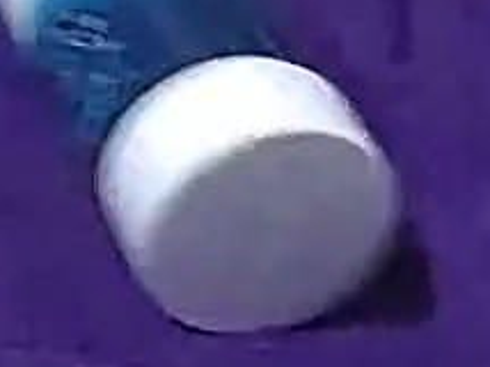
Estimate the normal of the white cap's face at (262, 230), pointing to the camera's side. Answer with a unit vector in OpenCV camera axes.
x=0.40, y=0.60, z=-0.69
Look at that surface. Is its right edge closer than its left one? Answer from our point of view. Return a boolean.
false
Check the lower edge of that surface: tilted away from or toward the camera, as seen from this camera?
away from the camera
